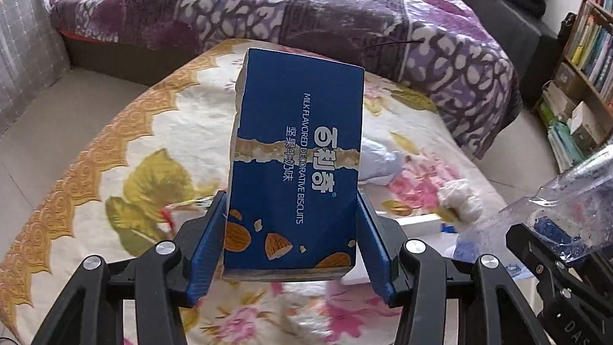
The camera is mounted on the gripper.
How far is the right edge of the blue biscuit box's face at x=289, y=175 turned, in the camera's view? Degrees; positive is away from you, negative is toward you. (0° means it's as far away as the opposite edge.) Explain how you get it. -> Normal (right, down, forward): x=0.22, y=0.03, z=-0.97
Result: 9
